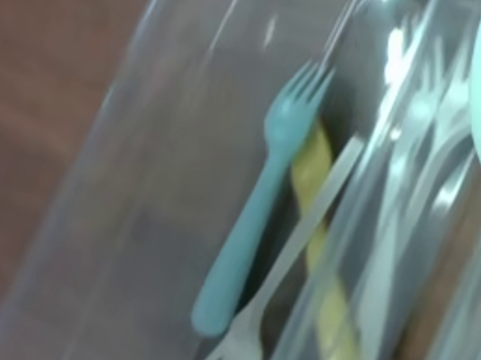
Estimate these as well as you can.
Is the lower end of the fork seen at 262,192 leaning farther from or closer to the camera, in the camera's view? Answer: Farther
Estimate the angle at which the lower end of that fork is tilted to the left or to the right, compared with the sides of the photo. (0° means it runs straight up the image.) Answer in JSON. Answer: {"direction": "left", "degrees": 22}
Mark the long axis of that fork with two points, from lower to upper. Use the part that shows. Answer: 203,335 and 315,63
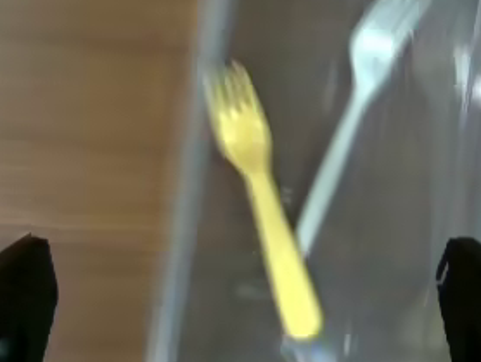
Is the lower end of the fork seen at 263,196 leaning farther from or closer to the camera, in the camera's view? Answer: Farther
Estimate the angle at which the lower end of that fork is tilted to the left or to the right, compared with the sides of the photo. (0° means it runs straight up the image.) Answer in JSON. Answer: {"direction": "right", "degrees": 17}
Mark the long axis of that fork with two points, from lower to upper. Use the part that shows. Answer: 307,338 and 222,68
